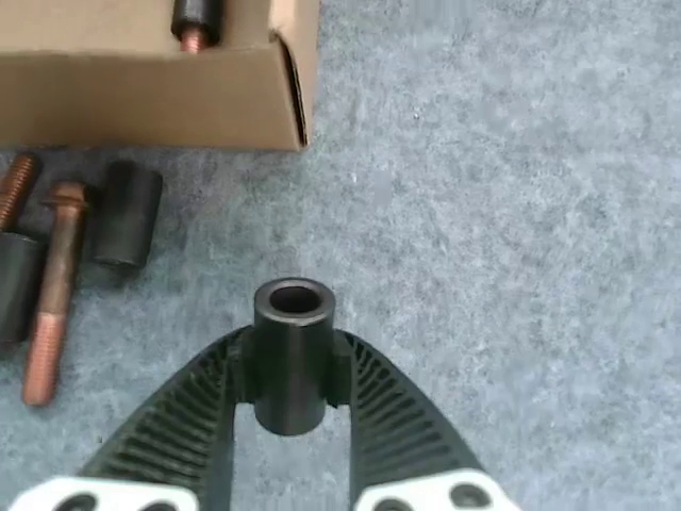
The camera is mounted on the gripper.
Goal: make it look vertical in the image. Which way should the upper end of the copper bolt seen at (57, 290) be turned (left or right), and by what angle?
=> Turn it 11° left
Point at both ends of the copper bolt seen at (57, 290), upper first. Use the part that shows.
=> (77, 182) and (35, 405)
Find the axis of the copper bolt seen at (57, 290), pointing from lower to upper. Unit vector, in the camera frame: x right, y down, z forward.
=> x=0.09, y=-0.98, z=0.17
